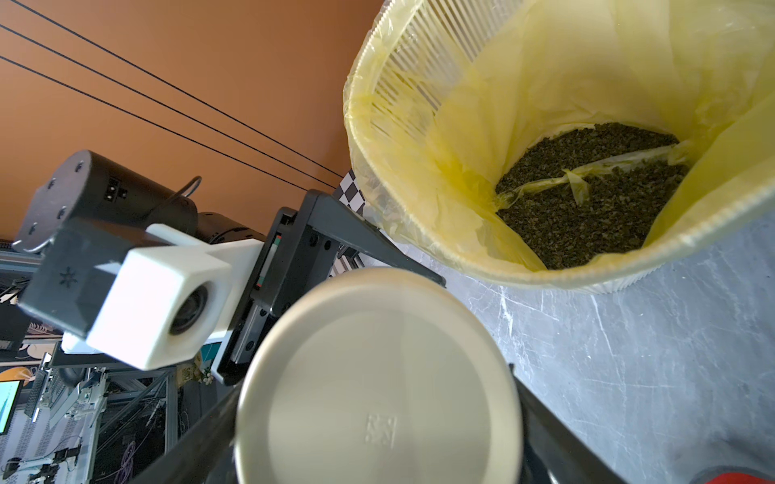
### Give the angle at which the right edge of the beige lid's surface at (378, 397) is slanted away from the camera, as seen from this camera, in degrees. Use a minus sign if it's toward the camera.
-2

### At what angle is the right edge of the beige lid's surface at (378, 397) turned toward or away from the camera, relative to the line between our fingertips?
1° toward

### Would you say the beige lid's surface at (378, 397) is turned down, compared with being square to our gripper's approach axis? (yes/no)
no

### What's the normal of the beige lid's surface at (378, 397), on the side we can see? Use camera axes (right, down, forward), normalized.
(0.00, -0.05, -1.00)

